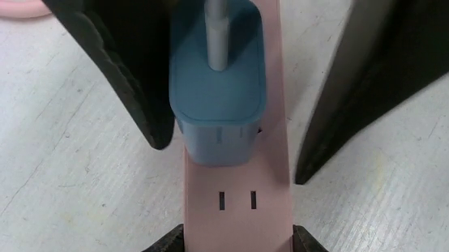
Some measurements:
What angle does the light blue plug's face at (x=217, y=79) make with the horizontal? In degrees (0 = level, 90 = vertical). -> 2°
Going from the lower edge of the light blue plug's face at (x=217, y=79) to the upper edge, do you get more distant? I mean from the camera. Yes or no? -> Yes
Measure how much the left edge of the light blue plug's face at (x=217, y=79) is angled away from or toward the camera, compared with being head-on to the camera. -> Away from the camera by 4°
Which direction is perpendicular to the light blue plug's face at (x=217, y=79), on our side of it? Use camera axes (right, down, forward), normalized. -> [-0.04, -0.34, -0.94]
